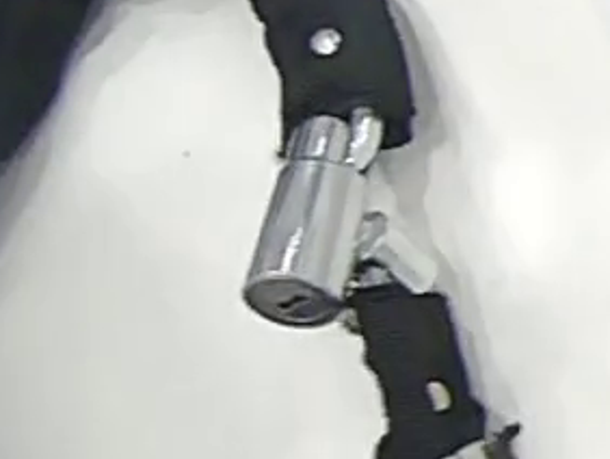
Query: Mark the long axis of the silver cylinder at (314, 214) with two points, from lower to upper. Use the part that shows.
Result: (288, 325) and (341, 103)
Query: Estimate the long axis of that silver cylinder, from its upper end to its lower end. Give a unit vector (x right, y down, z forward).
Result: [-0.18, 0.78, -0.60]
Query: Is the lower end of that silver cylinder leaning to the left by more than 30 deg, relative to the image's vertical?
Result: No.
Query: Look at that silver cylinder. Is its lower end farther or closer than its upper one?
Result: Closer.
